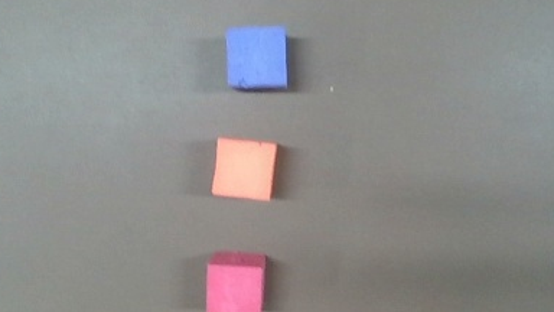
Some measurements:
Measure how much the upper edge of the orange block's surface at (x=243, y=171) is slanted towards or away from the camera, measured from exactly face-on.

towards by 4°

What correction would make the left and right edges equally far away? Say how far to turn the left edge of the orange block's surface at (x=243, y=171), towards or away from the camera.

turn it towards the camera by 5°

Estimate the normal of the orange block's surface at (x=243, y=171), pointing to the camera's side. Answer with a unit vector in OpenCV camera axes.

(-0.02, 0.05, -1.00)

